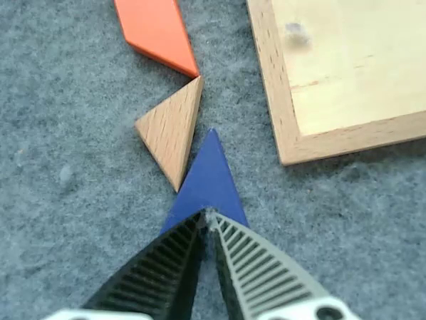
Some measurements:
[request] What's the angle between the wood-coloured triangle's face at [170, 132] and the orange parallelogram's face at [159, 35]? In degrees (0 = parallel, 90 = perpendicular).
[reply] 2°
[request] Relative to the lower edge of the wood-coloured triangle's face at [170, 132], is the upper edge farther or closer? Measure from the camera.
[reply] farther
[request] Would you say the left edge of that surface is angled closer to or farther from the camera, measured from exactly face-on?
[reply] farther from the camera
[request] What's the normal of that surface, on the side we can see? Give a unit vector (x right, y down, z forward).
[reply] (-0.16, -0.09, -0.98)
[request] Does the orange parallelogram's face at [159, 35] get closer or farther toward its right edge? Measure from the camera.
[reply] closer
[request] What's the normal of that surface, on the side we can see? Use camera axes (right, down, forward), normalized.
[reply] (-0.18, -0.07, -0.98)
